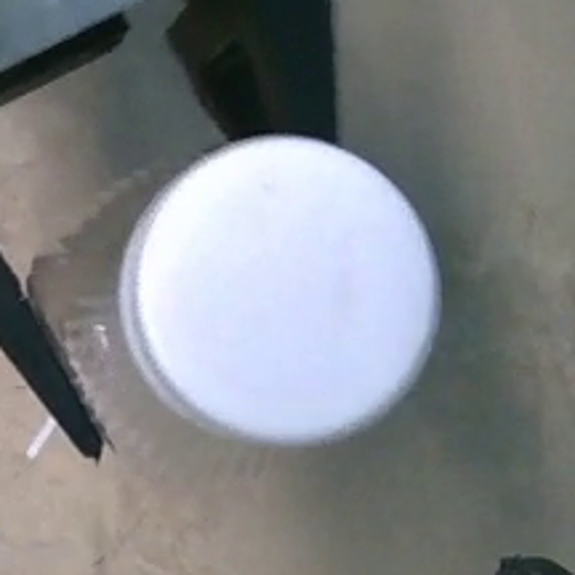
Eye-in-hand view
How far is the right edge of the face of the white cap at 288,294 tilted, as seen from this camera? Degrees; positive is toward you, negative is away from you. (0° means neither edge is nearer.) -15
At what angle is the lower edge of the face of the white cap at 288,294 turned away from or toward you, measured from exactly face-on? 1 degree toward
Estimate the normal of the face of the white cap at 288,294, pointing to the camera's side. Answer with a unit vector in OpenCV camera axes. x=0.25, y=-0.02, z=-0.97
